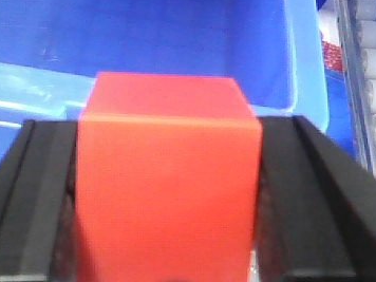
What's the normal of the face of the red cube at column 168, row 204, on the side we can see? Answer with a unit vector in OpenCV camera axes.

x=0.12, y=0.53, z=-0.84

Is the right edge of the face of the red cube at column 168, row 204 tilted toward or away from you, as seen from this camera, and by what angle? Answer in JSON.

{"direction": "away", "degrees": 6}

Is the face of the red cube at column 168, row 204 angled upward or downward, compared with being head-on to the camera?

down

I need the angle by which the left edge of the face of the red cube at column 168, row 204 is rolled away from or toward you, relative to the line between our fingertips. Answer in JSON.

{"direction": "toward", "degrees": 3}

